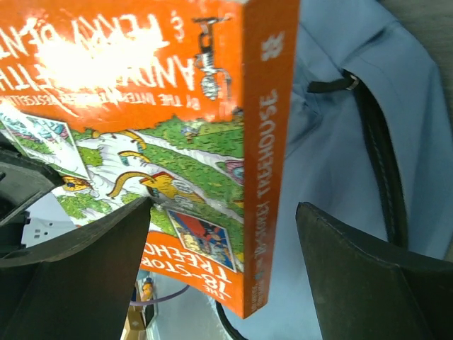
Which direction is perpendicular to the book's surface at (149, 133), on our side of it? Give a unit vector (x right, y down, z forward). (-0.34, 0.65, -0.68)
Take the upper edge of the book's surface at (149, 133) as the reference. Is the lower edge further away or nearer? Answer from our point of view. Further away
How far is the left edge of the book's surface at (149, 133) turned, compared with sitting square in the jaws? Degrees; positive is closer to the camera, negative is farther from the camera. -20
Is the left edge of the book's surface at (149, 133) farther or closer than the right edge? Farther
